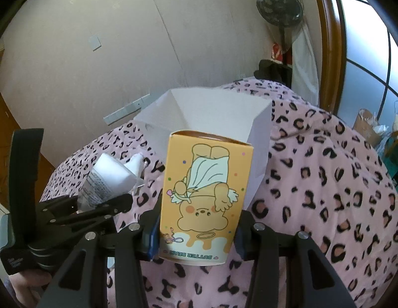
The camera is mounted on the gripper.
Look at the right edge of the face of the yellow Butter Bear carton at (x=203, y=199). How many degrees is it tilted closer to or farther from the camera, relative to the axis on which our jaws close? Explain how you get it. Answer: Normal (right, down, forward): (0.02, 0.03, -1.00)
Line between the fingertips: (1.00, 0.00, 0.02)
Result: 0°
